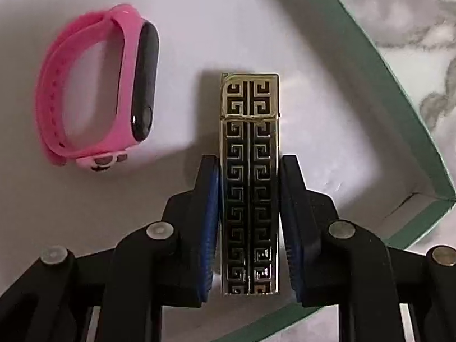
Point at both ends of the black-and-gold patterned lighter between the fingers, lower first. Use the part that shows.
(251, 295) and (247, 73)
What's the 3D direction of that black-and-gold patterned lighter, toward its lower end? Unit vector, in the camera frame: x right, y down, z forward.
[0.02, 0.99, 0.15]
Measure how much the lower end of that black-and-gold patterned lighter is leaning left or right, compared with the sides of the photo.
1 degree right.
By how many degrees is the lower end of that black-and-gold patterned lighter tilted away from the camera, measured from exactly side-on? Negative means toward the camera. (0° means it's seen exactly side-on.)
12
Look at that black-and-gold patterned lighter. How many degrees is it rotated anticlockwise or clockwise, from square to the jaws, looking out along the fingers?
1 degree anticlockwise.
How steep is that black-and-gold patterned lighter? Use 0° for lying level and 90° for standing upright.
4 degrees.
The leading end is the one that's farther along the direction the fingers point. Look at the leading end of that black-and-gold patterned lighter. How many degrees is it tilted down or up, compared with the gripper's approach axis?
68 degrees up.
